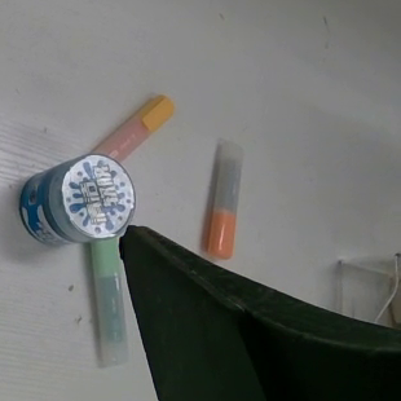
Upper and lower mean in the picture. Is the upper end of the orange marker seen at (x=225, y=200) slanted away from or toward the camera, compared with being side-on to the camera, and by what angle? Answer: 31 degrees away
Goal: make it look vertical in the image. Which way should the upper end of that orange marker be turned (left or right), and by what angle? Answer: Turn it 7 degrees left
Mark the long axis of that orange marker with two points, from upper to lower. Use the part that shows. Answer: (x=232, y=142) and (x=218, y=258)
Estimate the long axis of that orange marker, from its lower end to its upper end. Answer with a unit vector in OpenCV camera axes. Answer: [0.12, -0.86, 0.50]
